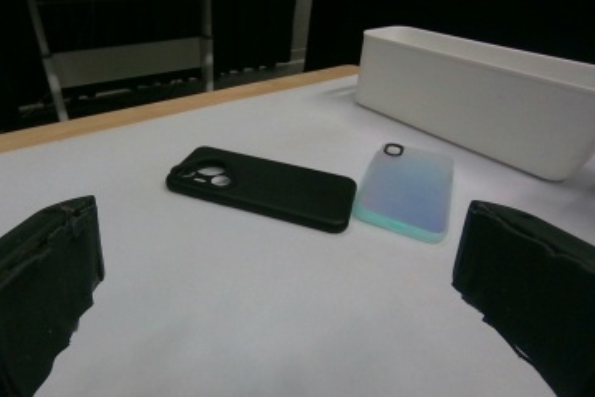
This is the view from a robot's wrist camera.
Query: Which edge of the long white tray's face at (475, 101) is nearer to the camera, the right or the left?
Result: right
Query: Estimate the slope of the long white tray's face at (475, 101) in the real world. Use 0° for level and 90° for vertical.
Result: 86°
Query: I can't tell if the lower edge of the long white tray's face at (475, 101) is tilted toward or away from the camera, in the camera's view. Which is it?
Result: away
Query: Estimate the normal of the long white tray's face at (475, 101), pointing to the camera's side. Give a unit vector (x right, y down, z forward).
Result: [-0.72, 0.39, -0.58]
